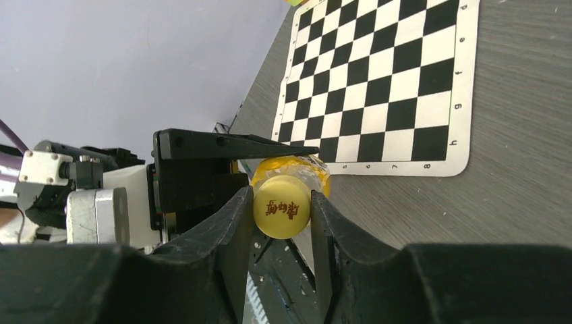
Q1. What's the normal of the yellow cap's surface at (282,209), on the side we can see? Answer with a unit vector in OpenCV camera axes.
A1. x=-0.02, y=0.10, z=-0.99

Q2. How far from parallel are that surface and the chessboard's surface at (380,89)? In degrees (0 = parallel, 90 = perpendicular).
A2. 55°.

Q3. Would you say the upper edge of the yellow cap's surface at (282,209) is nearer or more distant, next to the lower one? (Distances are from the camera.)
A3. Nearer.

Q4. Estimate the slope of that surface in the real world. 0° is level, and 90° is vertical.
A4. 55°.

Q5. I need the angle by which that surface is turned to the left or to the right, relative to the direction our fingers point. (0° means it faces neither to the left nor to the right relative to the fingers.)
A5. 1° left.

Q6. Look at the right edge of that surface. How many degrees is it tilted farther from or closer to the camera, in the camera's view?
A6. 2° closer.

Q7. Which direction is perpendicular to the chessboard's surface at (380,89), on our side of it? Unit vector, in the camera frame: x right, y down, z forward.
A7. x=-0.78, y=-0.22, z=-0.59

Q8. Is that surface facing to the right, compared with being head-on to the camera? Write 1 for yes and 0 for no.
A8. 0

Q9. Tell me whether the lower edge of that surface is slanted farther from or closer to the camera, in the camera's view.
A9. Closer.

